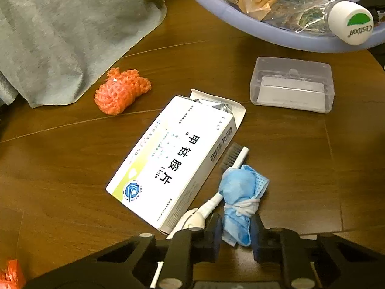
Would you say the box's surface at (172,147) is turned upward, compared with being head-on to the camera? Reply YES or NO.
YES

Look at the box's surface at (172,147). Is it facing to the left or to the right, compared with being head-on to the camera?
to the left

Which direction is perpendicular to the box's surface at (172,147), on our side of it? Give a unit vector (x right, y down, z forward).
[-0.28, -0.52, -0.81]

